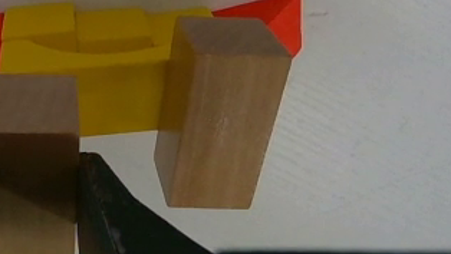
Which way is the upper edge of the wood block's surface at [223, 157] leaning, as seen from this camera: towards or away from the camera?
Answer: Towards
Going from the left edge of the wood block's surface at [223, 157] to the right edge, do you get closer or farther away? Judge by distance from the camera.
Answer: Farther away
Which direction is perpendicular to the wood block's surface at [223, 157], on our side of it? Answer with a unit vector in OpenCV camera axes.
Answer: x=0.18, y=0.54, z=-0.82
